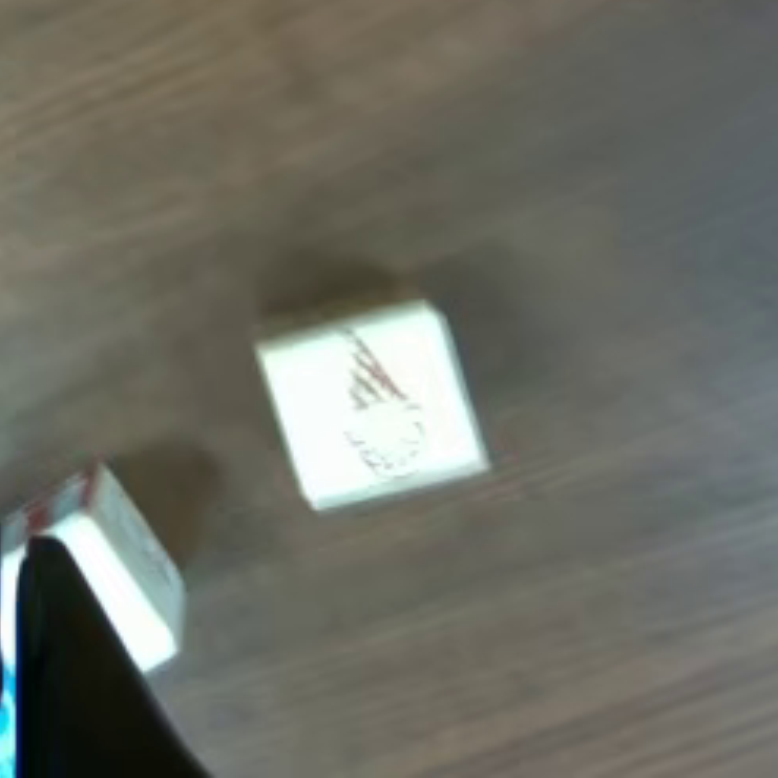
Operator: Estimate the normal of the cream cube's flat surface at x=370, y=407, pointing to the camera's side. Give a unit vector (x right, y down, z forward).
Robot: (0.17, 0.24, -0.96)
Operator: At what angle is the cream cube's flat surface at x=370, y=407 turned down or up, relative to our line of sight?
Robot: 15° down
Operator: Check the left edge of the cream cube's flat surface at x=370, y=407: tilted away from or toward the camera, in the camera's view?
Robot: toward
